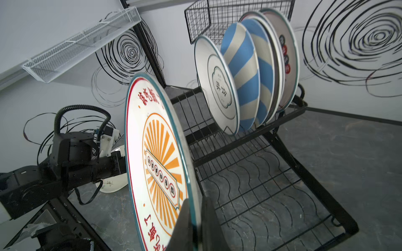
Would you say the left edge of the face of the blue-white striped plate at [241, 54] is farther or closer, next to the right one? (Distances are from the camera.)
farther

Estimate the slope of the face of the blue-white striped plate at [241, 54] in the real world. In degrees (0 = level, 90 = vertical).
73 degrees

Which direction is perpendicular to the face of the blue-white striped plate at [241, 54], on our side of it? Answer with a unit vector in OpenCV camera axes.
(-0.97, 0.11, -0.22)

